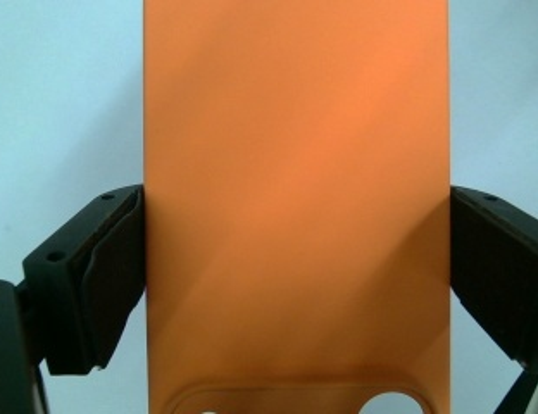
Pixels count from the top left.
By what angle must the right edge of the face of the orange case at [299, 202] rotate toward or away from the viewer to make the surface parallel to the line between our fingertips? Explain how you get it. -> Normal (right, down, forward): x=0.04, y=0.02, z=-1.00
Line between the fingertips: x=1.00, y=0.00, z=0.00
Result: Turn it 2° toward the viewer.
